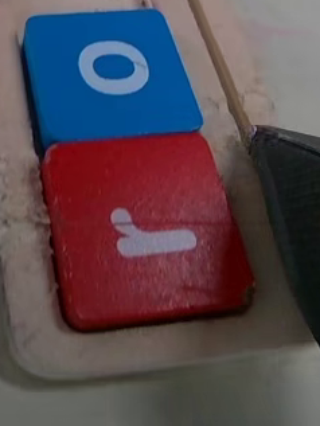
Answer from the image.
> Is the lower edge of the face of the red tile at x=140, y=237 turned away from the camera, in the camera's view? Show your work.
Normal (right, down, forward): x=0.33, y=-0.35, z=-0.88
Result: no
